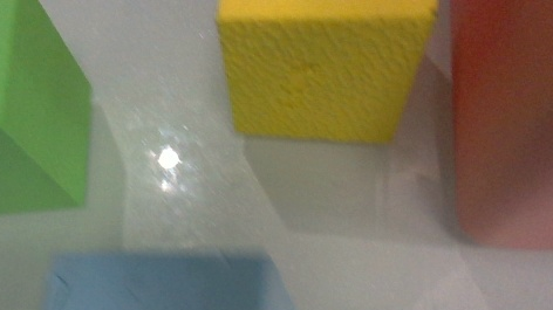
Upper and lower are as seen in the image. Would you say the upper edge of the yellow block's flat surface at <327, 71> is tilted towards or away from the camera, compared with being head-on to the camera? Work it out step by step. Normal (right, down, forward): (-0.15, 0.86, -0.49)
Result: towards
